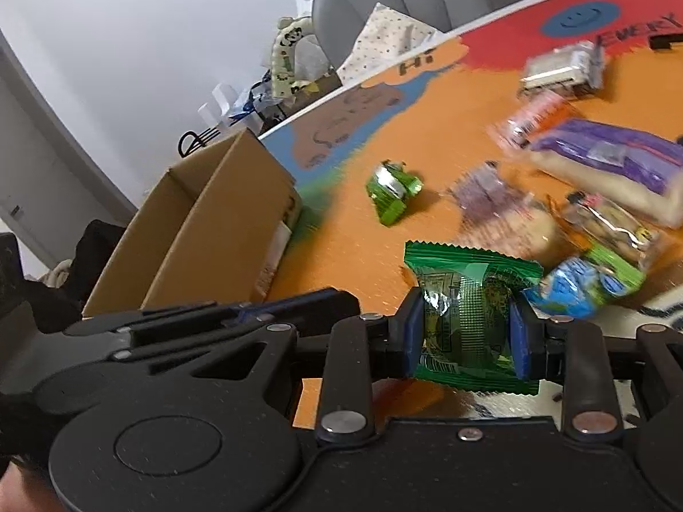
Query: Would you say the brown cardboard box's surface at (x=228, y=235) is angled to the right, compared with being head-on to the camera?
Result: Yes.
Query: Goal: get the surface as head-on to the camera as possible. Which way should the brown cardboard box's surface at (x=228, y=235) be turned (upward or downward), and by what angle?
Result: Turn it 16° down.
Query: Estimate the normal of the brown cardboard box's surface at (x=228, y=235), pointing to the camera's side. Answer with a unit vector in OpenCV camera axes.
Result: (0.72, -0.22, -0.66)
